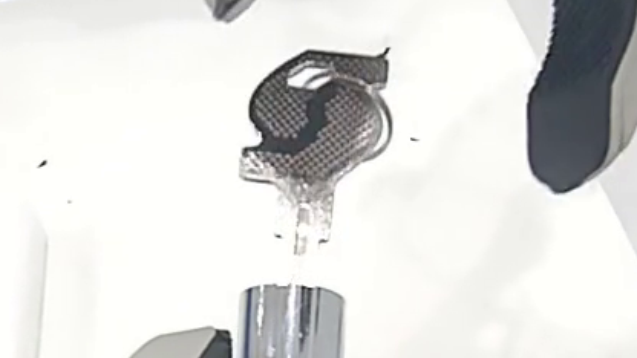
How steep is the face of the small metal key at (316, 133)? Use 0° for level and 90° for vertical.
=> 24 deg.
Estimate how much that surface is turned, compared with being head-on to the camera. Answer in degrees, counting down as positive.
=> -23
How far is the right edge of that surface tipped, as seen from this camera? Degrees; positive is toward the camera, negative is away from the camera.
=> 0
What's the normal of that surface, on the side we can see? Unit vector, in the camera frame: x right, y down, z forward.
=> (0.01, -0.33, -0.94)
